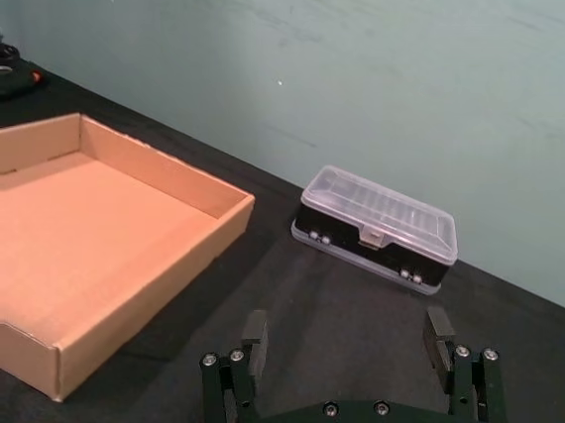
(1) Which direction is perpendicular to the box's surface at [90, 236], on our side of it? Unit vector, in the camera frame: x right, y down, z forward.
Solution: [0.27, -0.81, -0.51]
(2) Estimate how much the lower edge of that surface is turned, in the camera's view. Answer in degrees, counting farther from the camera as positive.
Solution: -51
